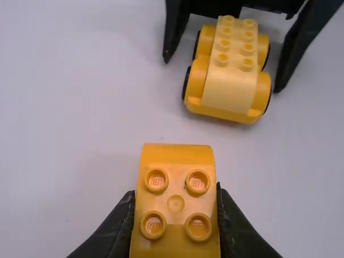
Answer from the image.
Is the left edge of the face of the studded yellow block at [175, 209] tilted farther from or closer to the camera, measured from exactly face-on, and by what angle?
0 deg

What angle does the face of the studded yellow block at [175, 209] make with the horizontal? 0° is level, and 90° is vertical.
10 deg

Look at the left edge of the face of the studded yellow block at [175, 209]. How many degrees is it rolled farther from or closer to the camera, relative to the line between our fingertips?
farther by 2 deg

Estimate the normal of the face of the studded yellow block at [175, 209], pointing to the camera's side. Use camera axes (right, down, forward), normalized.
x=-0.02, y=-0.41, z=-0.91

